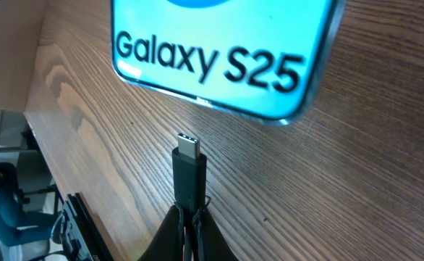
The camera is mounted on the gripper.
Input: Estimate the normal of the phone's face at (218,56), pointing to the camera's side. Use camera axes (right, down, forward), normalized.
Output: [-0.51, 0.24, -0.83]
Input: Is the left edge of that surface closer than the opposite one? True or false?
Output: False
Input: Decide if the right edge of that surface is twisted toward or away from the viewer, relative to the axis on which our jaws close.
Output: Toward
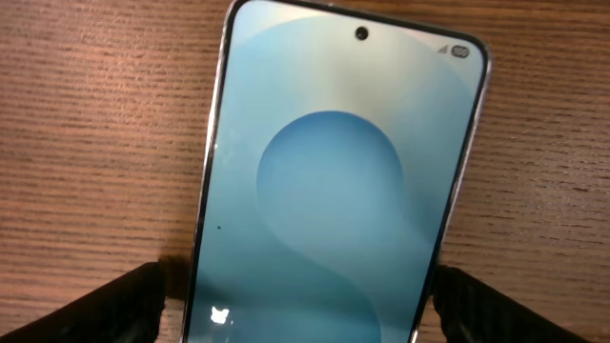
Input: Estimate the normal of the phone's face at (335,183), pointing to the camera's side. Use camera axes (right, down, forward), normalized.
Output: [0.04, 0.14, -0.99]
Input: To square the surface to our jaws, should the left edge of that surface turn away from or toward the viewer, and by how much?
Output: Turn it 3 degrees away from the viewer
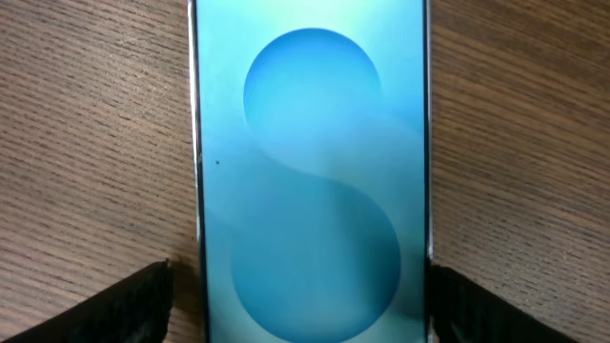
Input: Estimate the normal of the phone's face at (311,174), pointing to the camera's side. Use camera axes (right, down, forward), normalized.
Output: [0.03, 0.02, -1.00]
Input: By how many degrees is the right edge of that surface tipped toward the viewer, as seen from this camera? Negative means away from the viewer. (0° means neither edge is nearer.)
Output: -3
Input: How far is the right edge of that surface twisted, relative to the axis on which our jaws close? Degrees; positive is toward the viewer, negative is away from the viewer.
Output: -2
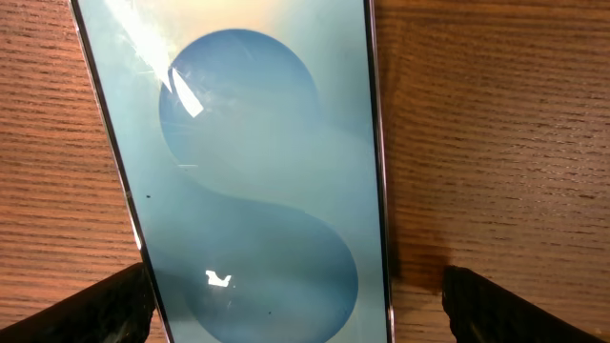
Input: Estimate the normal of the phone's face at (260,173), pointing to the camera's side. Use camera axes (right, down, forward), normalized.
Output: [0.02, 0.25, -0.97]
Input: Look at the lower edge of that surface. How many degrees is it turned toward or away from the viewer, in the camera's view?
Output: 15 degrees away
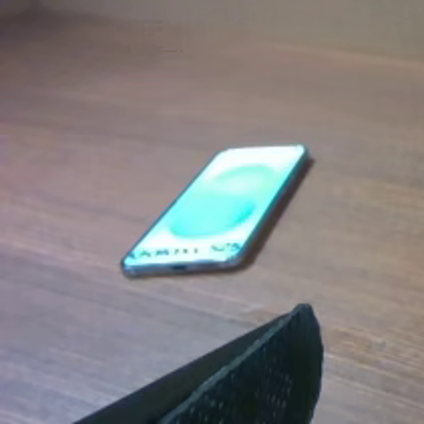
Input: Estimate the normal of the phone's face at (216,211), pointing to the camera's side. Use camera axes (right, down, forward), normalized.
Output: [-0.26, -0.83, -0.49]
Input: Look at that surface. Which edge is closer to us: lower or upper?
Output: Lower
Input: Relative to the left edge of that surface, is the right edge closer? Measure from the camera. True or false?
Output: True
